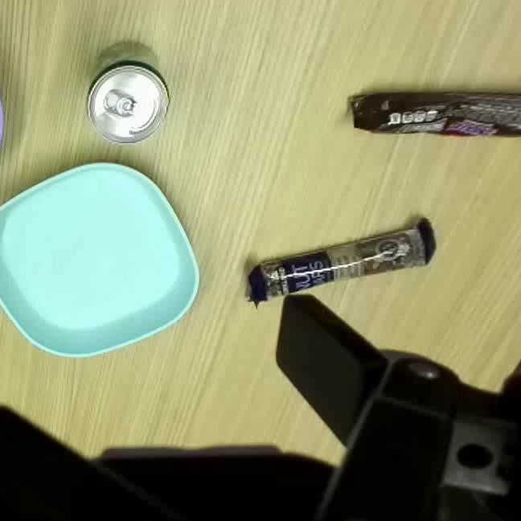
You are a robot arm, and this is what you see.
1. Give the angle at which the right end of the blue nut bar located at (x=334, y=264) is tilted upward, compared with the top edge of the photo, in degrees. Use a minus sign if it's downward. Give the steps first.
Ends: right (x=437, y=240); left (x=244, y=284)
Result: 13
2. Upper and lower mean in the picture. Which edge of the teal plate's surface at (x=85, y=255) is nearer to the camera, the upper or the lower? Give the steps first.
Normal (right, down, forward): [0.23, 0.46, -0.85]
Result: Upper.
